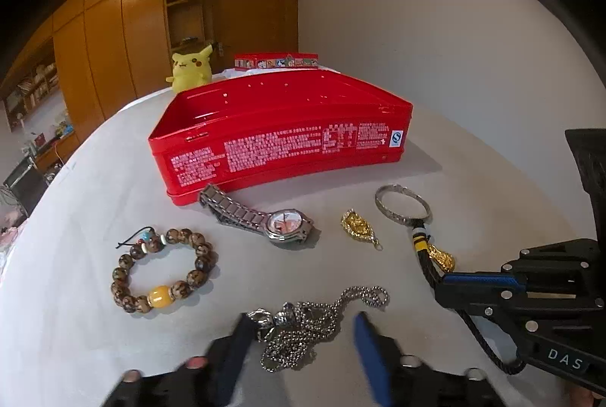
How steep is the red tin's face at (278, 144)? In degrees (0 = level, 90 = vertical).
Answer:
89 degrees
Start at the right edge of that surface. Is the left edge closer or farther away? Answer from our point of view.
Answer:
Closer
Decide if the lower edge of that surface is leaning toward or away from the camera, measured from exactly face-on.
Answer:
Away from the camera
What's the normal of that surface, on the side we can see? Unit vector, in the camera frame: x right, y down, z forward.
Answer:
[0.34, 0.59, -0.73]
